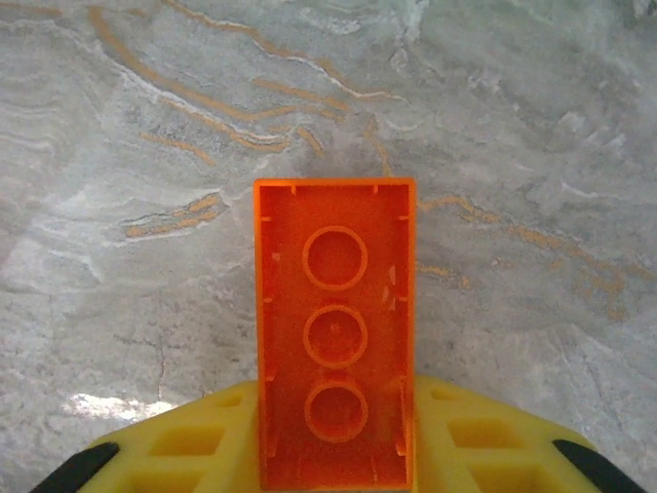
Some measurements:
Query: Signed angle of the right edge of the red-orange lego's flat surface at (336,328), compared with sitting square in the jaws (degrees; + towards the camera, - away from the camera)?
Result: -1
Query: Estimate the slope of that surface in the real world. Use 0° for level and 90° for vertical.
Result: 0°
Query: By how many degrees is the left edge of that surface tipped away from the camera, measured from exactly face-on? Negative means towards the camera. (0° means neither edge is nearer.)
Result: -1
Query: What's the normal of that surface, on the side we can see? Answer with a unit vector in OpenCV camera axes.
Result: x=0.00, y=0.06, z=-1.00
